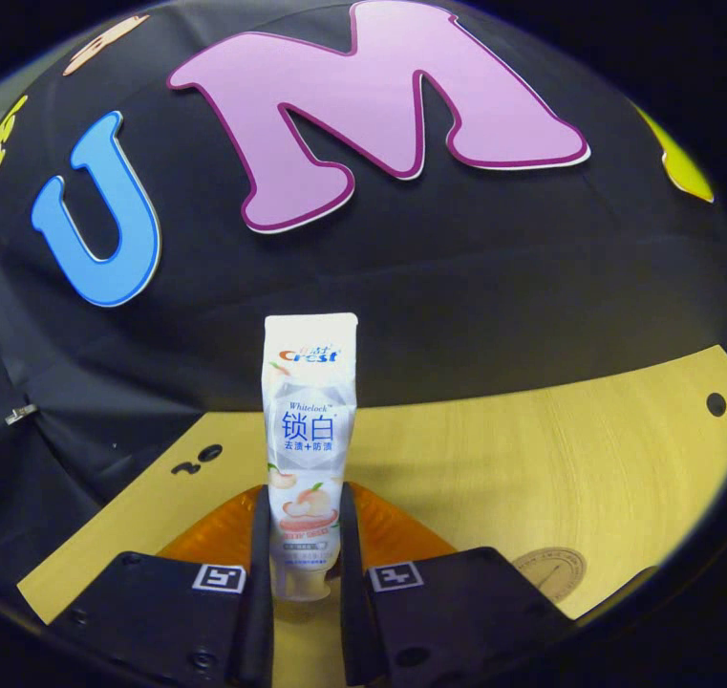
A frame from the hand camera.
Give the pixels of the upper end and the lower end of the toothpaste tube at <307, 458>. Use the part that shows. <307, 313> and <305, 600>
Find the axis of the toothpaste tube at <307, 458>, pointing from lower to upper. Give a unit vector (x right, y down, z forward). [-0.01, -1.00, 0.09]
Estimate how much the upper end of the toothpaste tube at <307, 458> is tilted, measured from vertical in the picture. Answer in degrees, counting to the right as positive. 0
